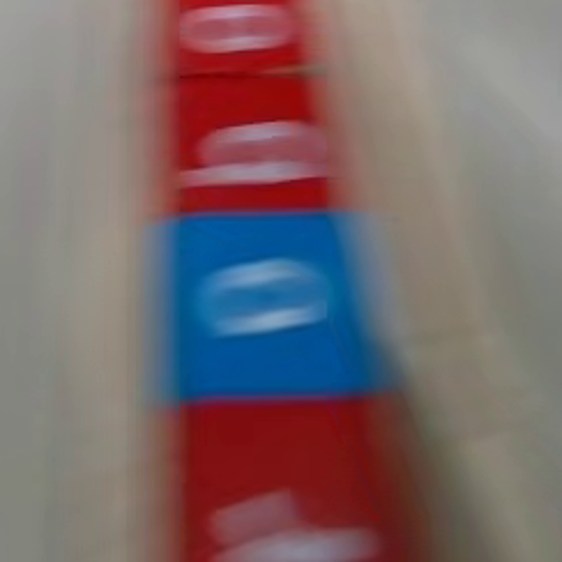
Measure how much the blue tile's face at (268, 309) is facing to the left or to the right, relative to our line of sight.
right by 5°
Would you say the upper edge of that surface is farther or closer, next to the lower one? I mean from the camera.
farther
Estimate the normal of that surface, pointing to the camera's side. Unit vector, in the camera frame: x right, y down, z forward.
[0.08, -0.56, -0.83]
